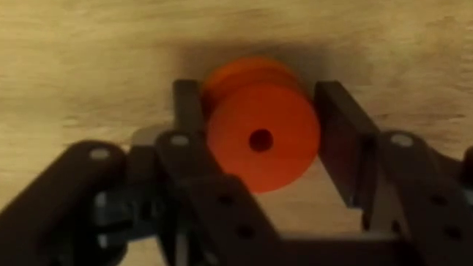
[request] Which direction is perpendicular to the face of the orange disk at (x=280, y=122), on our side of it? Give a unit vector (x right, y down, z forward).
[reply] (0.11, 0.42, -0.90)
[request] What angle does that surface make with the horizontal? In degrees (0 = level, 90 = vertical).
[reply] 4 deg
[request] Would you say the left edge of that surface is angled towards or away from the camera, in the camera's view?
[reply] towards the camera
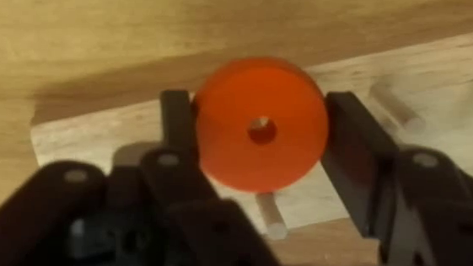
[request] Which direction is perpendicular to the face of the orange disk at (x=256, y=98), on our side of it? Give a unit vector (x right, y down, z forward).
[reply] (0.13, 0.26, -0.96)
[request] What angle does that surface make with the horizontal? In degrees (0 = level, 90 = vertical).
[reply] 8 deg
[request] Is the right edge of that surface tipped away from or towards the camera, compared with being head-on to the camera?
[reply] away from the camera
